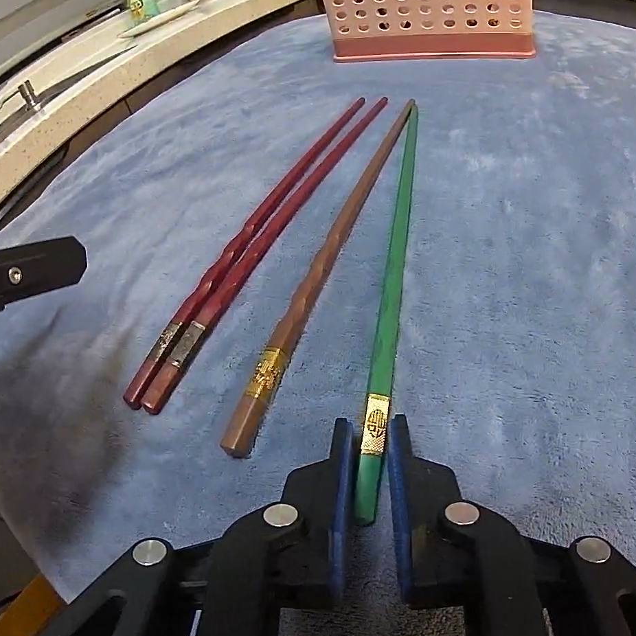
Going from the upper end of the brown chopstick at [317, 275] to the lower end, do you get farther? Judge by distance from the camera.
no

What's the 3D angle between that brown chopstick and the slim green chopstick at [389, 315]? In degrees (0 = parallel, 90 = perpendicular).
10°

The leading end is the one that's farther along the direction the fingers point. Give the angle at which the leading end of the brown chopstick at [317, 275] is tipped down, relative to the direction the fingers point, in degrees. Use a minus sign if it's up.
-41

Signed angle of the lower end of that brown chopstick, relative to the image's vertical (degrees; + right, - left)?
-27

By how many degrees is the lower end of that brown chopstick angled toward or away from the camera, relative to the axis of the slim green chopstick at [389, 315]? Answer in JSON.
{"direction": "away", "degrees": 4}

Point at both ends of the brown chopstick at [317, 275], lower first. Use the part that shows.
[230, 456] and [413, 100]

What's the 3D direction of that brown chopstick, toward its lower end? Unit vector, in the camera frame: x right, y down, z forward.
[-0.36, 0.78, -0.52]

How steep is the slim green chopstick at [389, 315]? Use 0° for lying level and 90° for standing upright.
0°

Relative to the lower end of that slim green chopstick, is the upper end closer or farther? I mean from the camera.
farther

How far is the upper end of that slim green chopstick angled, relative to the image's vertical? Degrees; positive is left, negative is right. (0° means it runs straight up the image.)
-7

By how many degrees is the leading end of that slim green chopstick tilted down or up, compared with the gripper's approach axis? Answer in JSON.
{"direction": "up", "degrees": 40}

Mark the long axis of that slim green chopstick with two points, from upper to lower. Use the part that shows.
[414, 106] and [361, 525]

